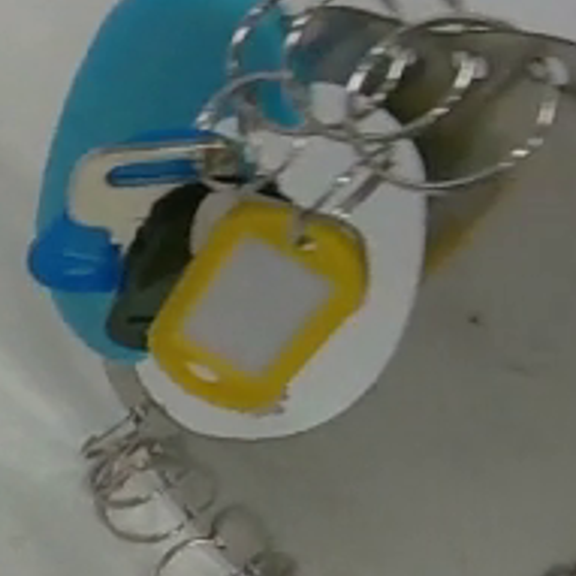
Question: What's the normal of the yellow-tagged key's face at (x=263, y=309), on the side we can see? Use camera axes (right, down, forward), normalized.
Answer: x=-0.29, y=0.56, z=-0.78

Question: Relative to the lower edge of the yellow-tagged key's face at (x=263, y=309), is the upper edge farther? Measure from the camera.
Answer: no

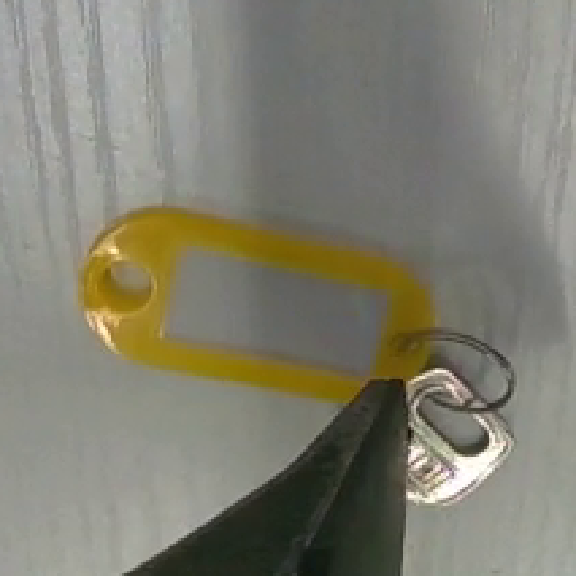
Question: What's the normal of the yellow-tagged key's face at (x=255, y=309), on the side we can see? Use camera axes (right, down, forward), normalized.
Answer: x=-0.01, y=0.46, z=-0.89

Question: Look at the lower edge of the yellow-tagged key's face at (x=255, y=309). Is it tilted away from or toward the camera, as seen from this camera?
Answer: away

